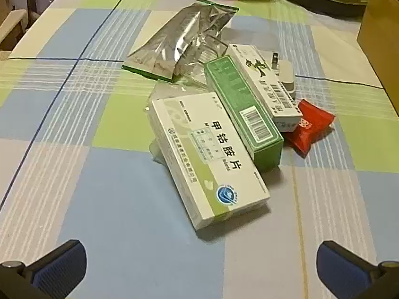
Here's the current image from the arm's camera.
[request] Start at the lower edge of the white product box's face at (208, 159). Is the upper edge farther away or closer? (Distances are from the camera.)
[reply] Farther away
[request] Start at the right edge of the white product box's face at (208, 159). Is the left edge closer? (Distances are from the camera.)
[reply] Yes
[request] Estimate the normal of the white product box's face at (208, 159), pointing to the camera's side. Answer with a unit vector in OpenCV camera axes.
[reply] (0.32, -0.50, -0.81)
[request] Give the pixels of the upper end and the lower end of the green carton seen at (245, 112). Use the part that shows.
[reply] (213, 59) and (276, 166)
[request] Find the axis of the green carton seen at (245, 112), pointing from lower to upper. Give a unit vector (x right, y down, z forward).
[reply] (-0.39, -0.81, 0.43)
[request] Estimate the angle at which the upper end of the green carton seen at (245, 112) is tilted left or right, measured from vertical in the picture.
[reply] 30 degrees left
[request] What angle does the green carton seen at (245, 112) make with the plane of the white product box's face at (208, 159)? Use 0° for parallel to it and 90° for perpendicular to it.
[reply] 4 degrees
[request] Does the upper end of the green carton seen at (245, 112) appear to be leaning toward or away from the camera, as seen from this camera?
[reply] Away from the camera
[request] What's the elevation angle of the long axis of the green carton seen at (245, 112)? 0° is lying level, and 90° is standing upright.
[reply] 12 degrees
